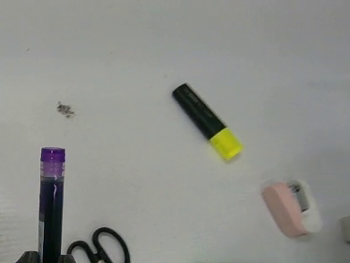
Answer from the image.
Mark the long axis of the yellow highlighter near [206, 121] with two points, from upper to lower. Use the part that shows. [177, 87] and [236, 155]
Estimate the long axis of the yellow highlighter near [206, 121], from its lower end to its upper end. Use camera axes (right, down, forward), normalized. x=-0.64, y=-0.76, z=0.13
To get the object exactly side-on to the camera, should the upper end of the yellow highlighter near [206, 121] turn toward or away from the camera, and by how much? Turn it toward the camera by 6°
